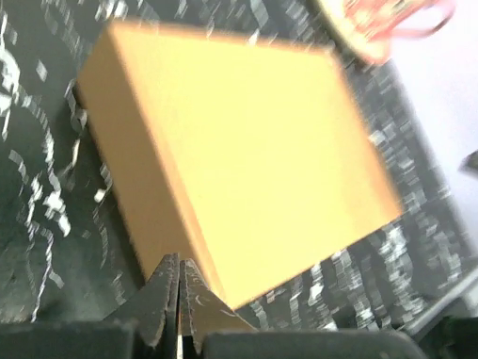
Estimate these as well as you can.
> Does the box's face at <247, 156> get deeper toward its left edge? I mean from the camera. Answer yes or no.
no
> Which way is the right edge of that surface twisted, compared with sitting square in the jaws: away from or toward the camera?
away from the camera
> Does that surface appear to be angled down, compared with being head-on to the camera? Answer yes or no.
no
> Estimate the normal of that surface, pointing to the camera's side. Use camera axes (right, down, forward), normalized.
(0.66, -0.37, -0.66)
